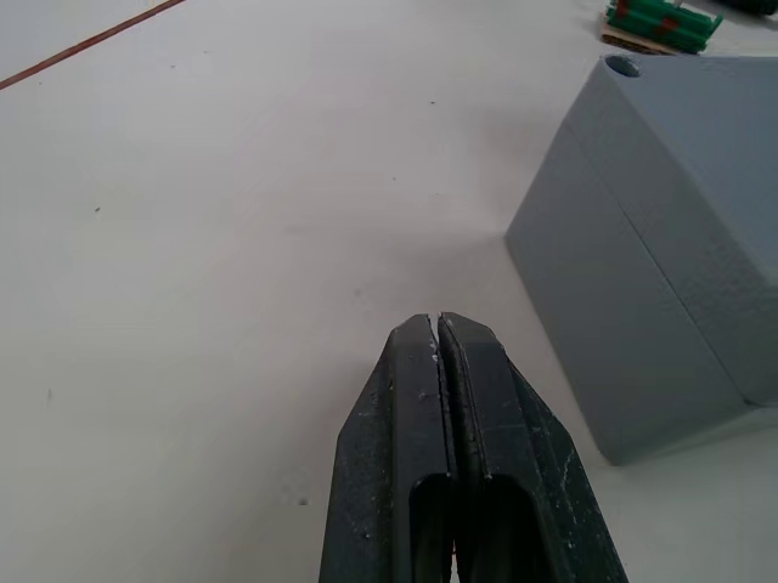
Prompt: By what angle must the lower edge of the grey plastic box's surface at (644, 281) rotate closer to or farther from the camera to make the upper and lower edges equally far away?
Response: turn it closer to the camera by 4 deg

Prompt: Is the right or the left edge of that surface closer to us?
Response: the right edge

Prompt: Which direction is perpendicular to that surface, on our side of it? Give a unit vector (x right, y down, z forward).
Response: (-0.95, 0.06, -0.31)

